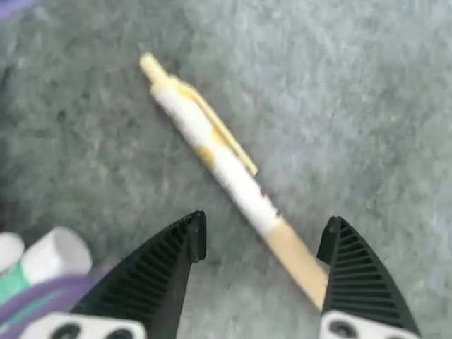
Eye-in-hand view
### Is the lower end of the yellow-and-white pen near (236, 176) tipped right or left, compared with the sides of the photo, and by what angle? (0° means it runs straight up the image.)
right by 36°

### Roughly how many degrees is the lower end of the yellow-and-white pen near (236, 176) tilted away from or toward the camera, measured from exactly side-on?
away from the camera by 7°

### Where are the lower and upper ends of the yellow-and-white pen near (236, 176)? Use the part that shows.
(328, 303) and (146, 53)

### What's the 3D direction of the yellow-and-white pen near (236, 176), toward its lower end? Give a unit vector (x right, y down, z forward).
[0.59, 0.81, 0.07]

